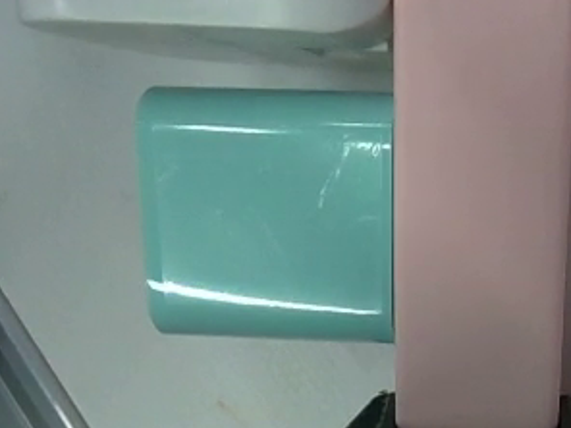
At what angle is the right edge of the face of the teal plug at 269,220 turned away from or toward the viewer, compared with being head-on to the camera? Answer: 19° toward the viewer
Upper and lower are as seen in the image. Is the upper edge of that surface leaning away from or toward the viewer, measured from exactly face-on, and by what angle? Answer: 6° toward the viewer
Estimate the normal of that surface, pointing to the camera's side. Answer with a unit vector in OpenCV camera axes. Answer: (-0.31, 0.08, -0.95)
